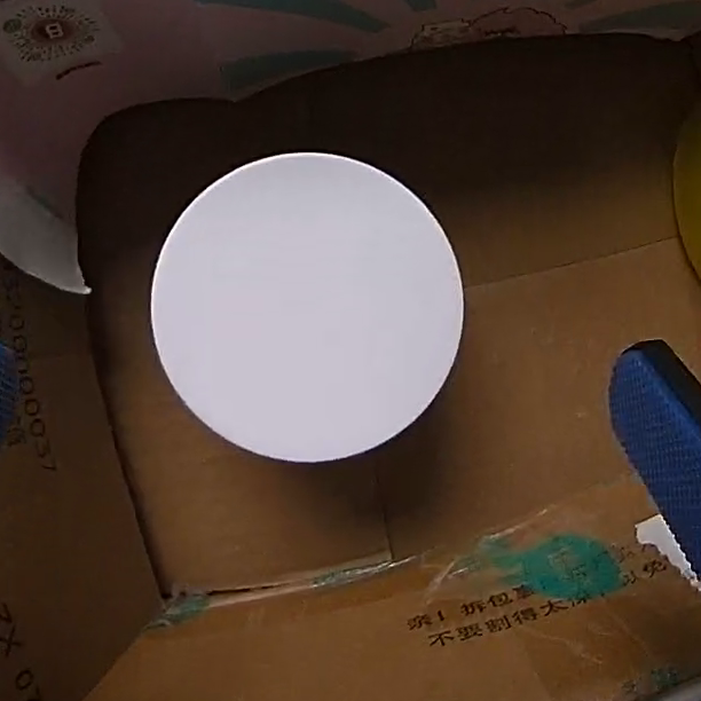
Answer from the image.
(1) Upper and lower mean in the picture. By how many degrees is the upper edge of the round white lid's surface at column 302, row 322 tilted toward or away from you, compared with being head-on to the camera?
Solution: 0°
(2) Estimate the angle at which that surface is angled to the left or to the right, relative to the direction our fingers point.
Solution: 1° to the left
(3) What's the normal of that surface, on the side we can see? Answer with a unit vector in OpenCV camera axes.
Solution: [0.04, 0.05, -1.00]
